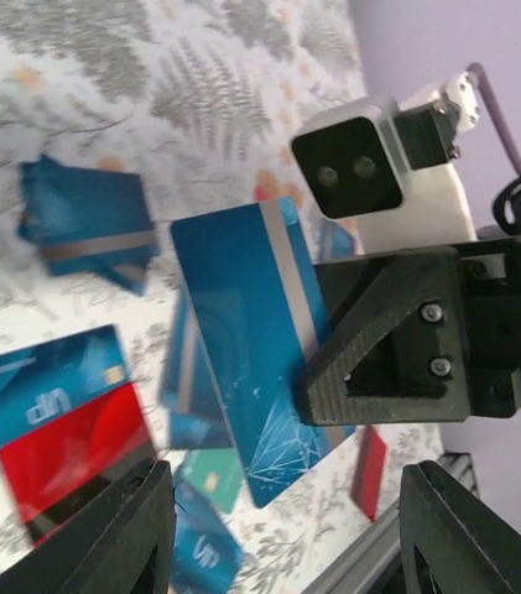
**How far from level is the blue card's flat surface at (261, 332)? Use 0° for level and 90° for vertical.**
13 deg

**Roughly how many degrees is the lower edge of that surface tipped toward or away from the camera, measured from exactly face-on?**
6 deg toward

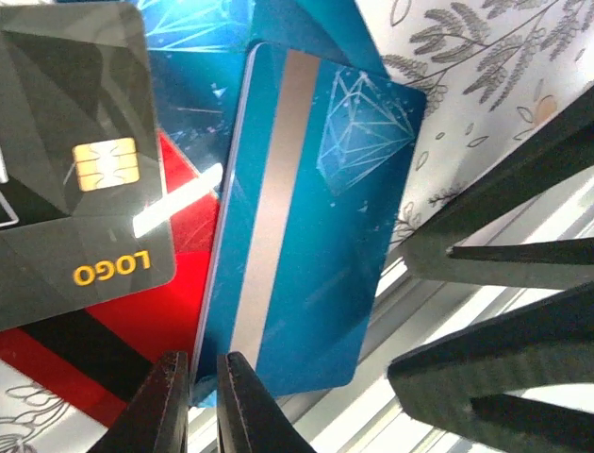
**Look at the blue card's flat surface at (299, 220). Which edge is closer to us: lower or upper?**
upper

